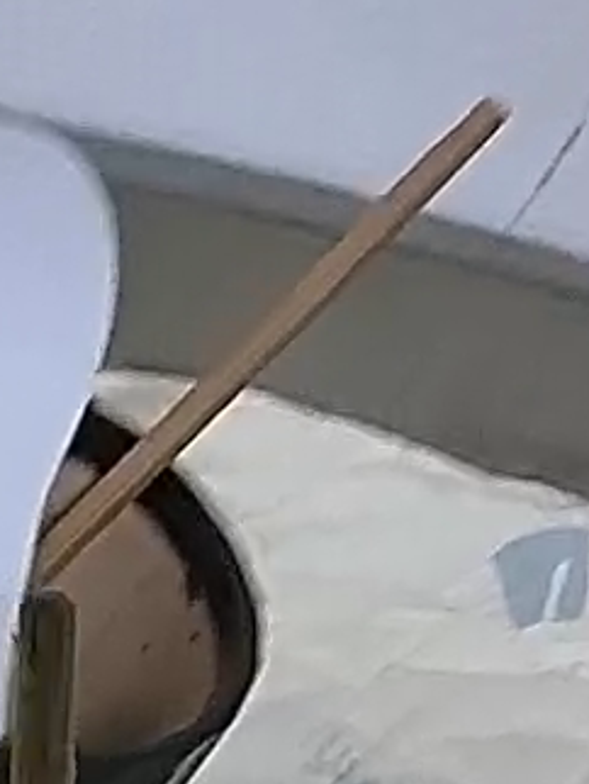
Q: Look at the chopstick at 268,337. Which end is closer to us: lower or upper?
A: Lower.
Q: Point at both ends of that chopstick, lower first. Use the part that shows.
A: 33,573 and 502,103
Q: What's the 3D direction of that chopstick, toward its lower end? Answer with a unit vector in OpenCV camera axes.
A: [-0.68, 0.69, -0.22]
